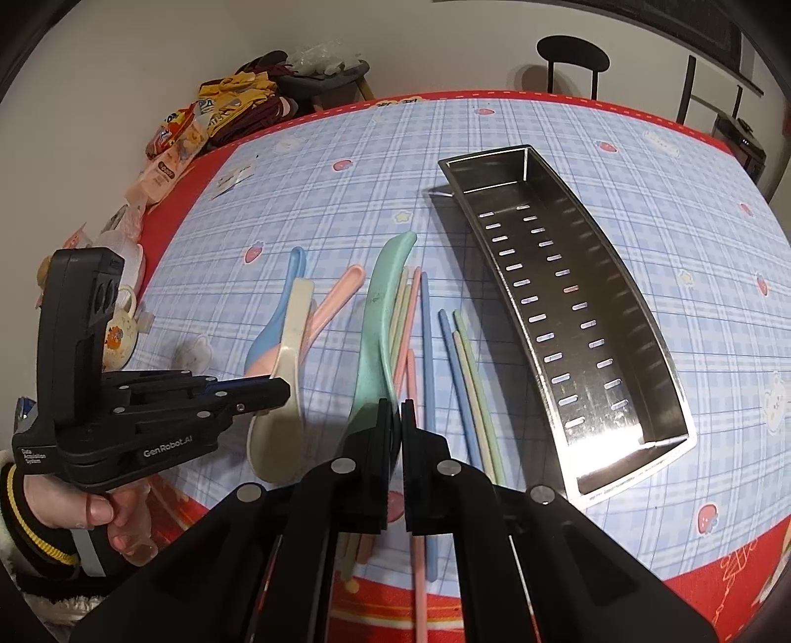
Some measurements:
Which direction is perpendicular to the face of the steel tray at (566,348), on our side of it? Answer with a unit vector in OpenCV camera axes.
(-0.24, -0.45, -0.86)
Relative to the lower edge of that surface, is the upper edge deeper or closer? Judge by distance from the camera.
Deeper.
